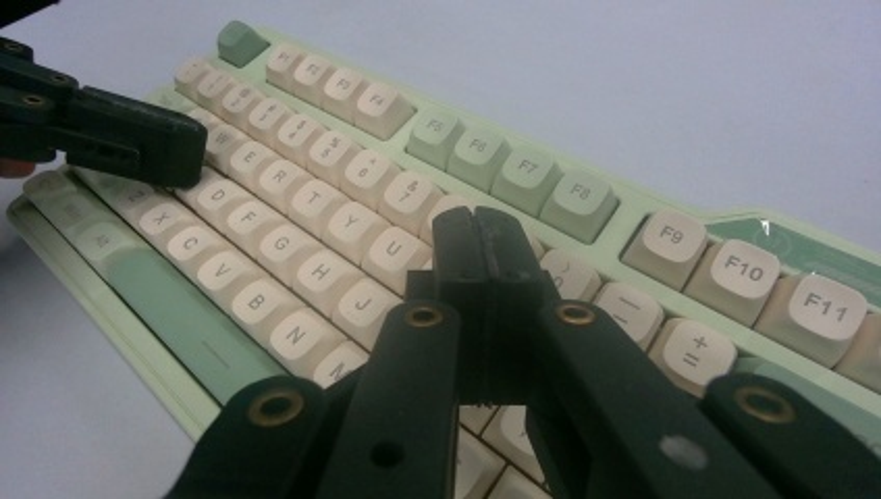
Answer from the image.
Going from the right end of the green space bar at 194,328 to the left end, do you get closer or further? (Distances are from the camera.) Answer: Further
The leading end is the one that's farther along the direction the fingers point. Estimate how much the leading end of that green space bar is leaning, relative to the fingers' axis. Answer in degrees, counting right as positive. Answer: -55
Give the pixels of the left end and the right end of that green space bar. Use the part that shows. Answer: 121,257 and 261,393
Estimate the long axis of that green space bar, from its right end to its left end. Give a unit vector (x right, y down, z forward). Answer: x=-0.78, y=-0.45, z=0.43
